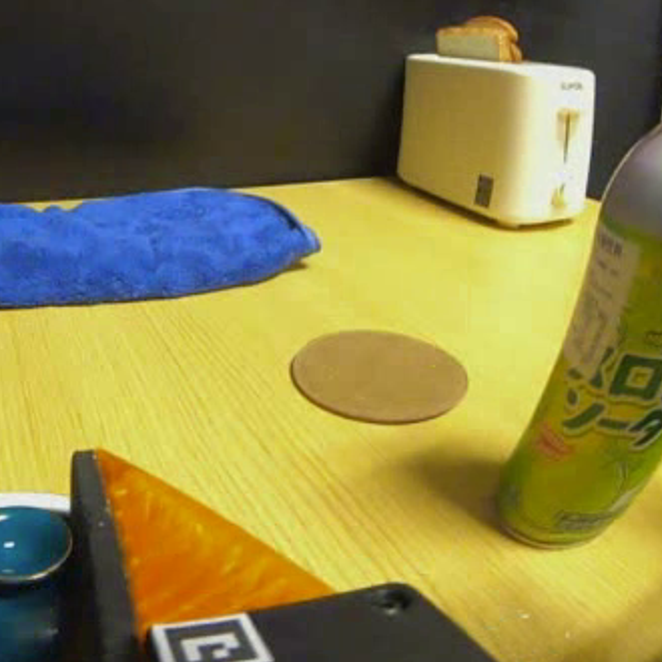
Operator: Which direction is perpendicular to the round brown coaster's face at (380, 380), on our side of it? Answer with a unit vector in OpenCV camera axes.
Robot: x=0.10, y=-0.89, z=-0.44
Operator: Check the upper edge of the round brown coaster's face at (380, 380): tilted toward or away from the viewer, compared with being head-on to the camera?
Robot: Away from the viewer.
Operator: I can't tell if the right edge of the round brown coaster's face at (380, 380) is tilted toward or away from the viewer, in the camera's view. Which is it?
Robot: Away from the viewer.
